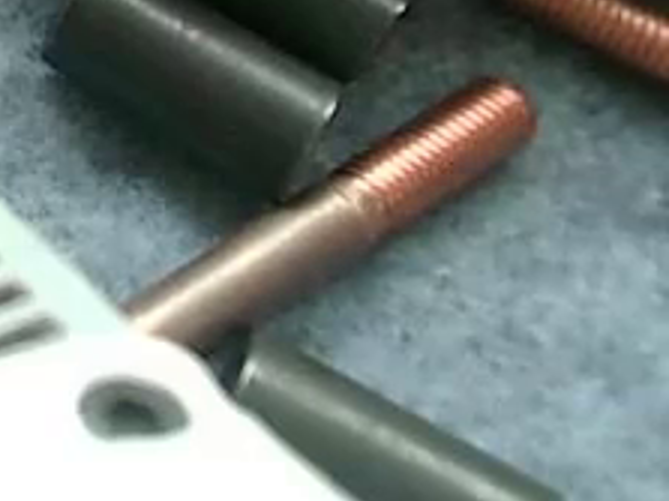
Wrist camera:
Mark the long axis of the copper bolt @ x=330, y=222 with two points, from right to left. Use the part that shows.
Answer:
x=524, y=95 and x=146, y=342
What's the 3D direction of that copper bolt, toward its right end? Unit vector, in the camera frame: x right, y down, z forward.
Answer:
x=0.74, y=-0.54, z=0.41
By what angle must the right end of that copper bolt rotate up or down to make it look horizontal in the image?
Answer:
turn it down by 33 degrees
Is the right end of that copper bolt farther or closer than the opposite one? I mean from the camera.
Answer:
farther
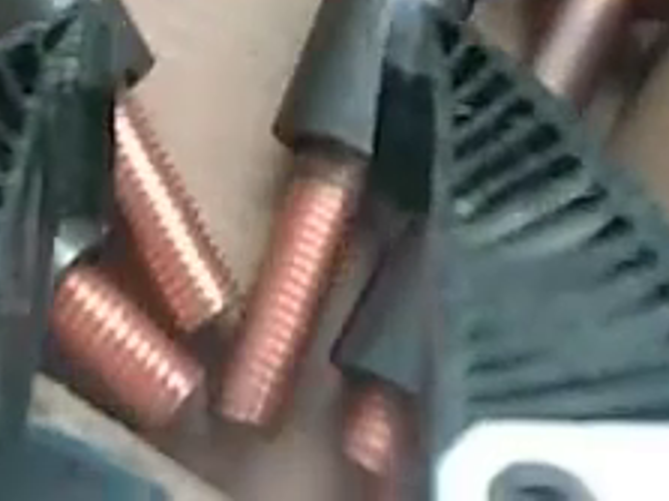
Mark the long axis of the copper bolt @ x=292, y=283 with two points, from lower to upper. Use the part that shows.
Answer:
x=244, y=427 and x=337, y=149
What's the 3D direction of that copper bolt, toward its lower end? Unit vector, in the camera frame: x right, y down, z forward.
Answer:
x=-0.33, y=0.94, z=-0.10
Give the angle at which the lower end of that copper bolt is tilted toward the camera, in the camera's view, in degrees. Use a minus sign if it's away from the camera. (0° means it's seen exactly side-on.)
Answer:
4
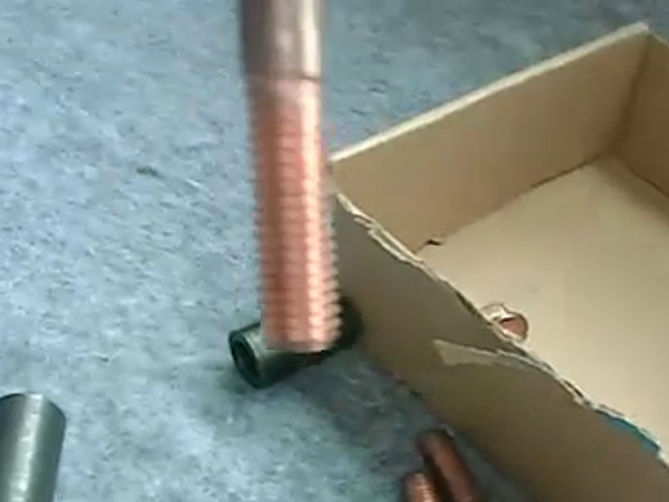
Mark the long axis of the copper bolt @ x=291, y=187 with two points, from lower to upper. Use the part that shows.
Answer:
x=306, y=351 and x=274, y=0
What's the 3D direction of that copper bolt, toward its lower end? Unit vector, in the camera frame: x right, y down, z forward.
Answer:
x=0.07, y=0.99, z=-0.08
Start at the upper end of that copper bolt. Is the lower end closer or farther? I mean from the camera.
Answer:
closer
